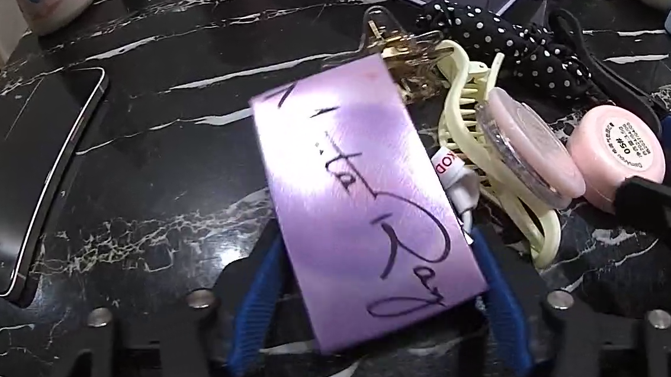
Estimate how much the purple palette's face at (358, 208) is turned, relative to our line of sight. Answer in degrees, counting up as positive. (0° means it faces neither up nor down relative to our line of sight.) 15
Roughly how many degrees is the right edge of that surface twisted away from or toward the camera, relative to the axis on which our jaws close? 2 deg toward the camera.
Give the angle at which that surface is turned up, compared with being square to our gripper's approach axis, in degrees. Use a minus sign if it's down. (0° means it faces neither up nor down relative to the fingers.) 43
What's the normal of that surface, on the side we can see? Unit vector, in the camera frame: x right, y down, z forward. [-0.13, -0.32, -0.94]
